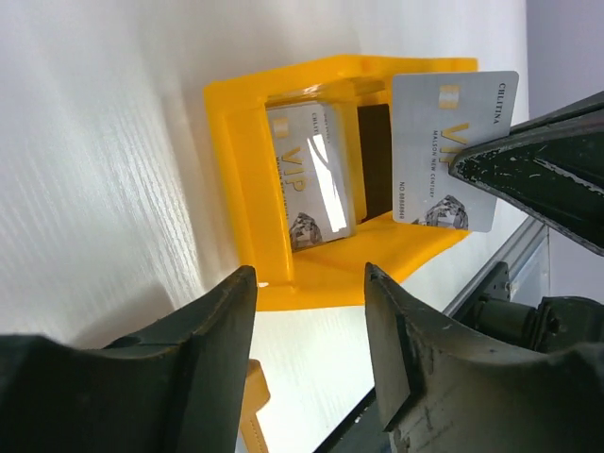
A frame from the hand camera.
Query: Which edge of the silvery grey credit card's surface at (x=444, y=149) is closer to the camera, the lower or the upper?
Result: Upper
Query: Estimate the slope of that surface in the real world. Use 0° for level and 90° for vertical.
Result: 70 deg
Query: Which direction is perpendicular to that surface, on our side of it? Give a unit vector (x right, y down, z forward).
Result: [-0.42, 0.49, -0.77]
